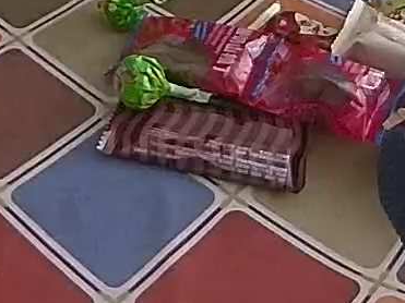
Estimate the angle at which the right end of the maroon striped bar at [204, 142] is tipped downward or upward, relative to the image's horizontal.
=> Downward by 9°
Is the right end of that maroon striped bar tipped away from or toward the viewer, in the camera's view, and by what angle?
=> Toward the viewer by 4°
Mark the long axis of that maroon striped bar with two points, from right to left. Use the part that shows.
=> [308, 157] and [101, 124]
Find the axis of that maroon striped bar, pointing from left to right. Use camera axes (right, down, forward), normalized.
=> (0.98, 0.17, -0.07)
